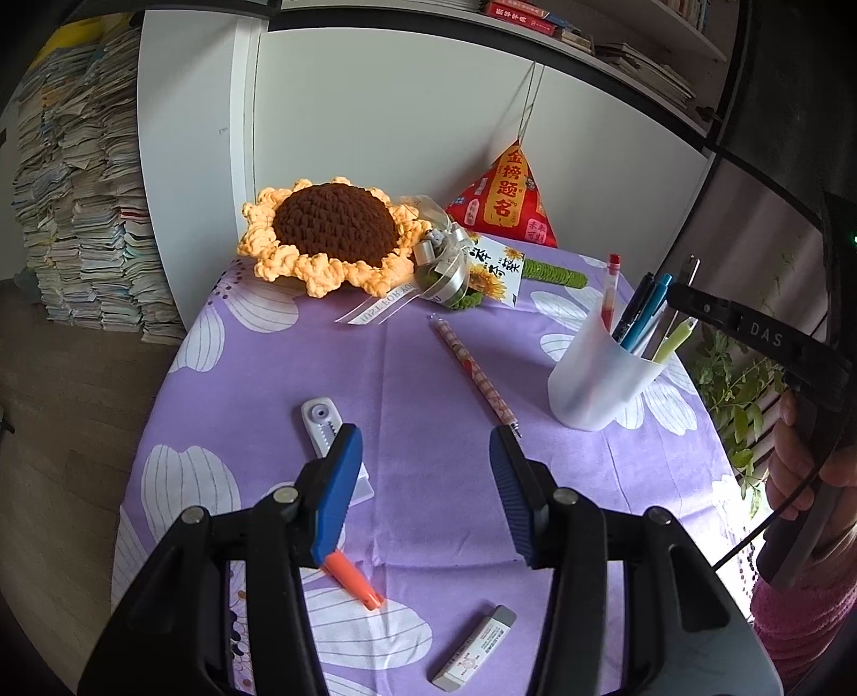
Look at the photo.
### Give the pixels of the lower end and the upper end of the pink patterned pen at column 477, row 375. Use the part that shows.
column 520, row 436 and column 433, row 315

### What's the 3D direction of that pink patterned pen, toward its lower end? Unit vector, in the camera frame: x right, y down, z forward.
x=0.46, y=0.70, z=-0.55

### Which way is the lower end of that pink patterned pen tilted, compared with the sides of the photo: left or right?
right

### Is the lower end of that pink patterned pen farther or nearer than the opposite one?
nearer

